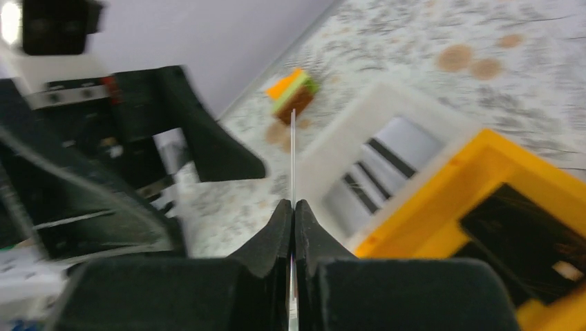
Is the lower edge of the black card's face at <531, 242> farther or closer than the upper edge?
closer
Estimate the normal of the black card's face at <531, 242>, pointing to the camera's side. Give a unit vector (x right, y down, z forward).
x=-0.57, y=-0.34, z=-0.74
